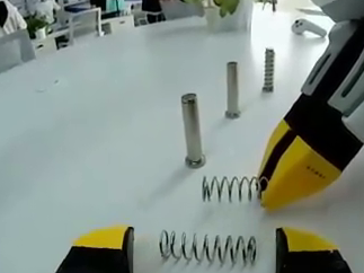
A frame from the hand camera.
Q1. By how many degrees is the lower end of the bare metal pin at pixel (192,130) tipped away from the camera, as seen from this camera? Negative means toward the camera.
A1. 35

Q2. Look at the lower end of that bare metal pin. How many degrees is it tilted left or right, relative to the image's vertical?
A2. 5 degrees right

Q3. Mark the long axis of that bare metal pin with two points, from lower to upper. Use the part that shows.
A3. (195,167) and (189,93)

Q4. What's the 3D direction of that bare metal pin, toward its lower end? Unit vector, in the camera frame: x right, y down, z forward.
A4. (0.10, 0.81, 0.57)

